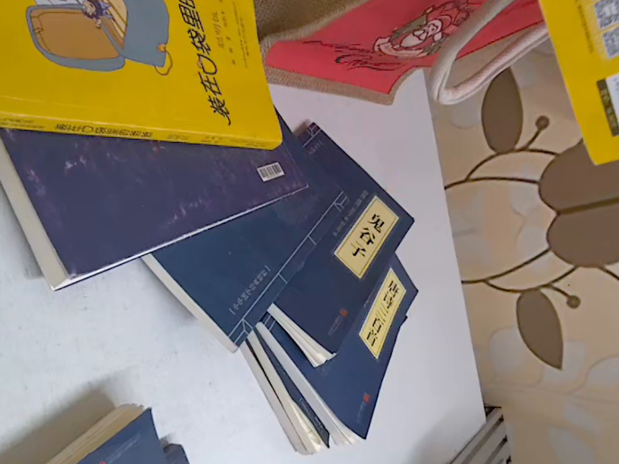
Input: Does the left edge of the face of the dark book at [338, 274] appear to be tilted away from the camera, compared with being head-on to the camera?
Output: Nope.
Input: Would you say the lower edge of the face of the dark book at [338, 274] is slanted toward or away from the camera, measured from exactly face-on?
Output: Toward the camera.
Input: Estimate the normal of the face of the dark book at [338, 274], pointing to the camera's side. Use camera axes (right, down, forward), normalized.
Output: x=0.52, y=-0.51, z=-0.69
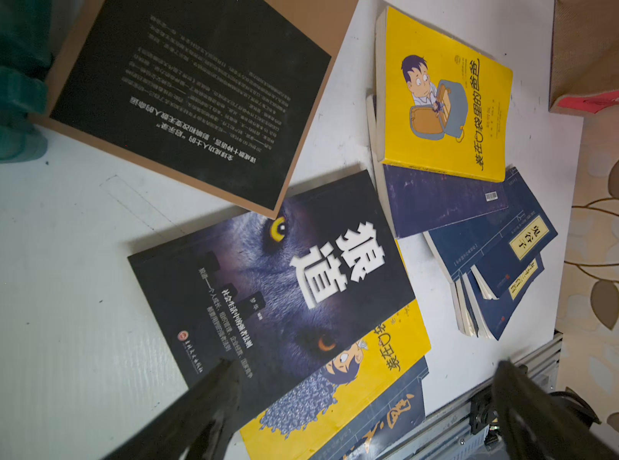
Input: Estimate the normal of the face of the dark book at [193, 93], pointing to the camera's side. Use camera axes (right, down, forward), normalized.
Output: x=0.32, y=0.10, z=-0.94
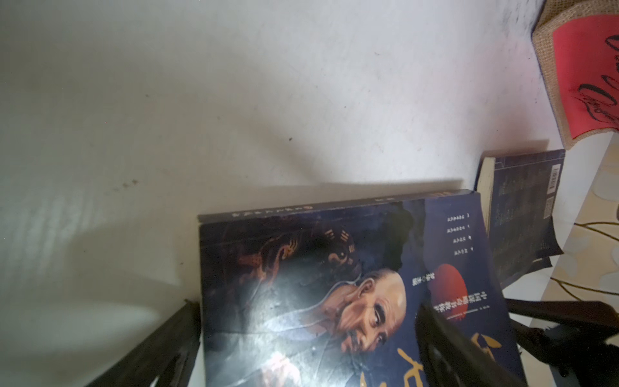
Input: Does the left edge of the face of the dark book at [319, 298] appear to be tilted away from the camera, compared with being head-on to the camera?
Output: Nope.
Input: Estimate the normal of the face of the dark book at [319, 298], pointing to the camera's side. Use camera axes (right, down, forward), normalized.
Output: x=0.42, y=0.06, z=-0.90
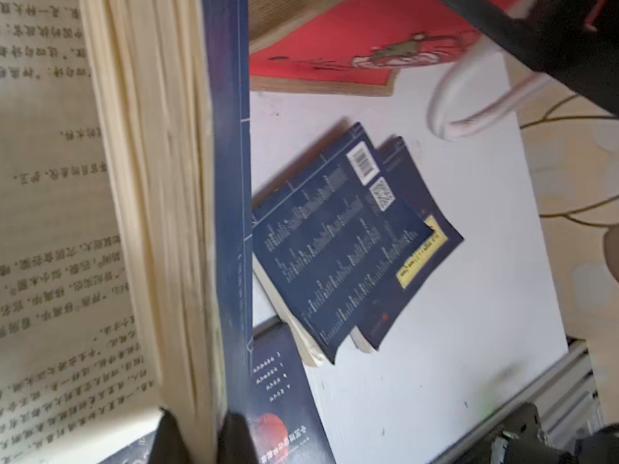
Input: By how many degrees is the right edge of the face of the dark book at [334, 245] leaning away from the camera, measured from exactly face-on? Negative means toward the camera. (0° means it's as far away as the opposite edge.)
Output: 43
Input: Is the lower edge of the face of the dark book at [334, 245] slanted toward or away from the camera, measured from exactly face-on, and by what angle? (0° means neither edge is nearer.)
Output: Toward the camera by 10°.
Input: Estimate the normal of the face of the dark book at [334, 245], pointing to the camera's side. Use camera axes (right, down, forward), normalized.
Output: x=0.64, y=-0.15, z=-0.75
